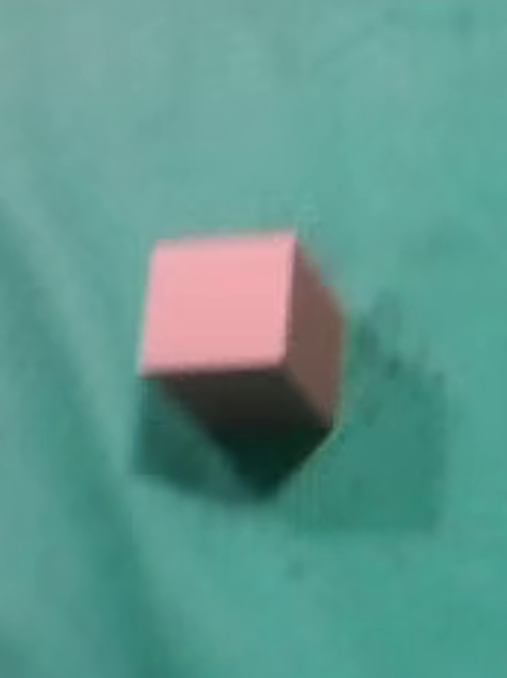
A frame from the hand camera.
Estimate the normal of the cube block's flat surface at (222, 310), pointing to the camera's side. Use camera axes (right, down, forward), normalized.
x=-0.38, y=-0.48, z=-0.79
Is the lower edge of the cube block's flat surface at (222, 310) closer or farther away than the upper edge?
closer
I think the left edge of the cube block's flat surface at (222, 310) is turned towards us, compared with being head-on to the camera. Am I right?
nope
